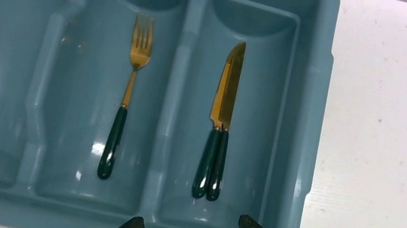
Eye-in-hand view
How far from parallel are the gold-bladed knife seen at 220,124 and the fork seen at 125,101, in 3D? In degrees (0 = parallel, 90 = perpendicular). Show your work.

Ends: upper 236,41; lower 206,200
Axis, lower to upper (right, down, forward): (0.19, -0.92, 0.35)
Other ends: upper 150,17; lower 101,179
Other axis, lower to upper: (0.25, -0.91, 0.32)
Result: 4 degrees.

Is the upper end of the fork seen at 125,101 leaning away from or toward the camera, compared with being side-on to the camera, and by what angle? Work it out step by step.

Ends: upper 150,17; lower 101,179
Axis, lower to upper (right, down, forward): (0.25, -0.91, 0.32)
Result: Away by 18 degrees.

